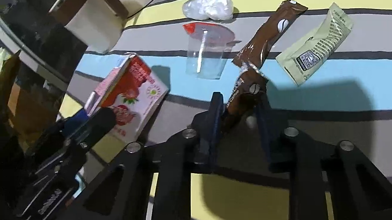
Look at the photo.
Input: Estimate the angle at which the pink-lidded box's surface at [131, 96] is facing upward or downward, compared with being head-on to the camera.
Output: 9° down
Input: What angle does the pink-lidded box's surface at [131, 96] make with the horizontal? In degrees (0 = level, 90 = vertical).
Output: 76°
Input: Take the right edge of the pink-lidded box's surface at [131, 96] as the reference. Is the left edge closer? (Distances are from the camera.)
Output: yes
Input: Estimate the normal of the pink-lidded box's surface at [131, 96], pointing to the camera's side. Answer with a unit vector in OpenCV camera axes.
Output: (0.65, 0.17, -0.74)
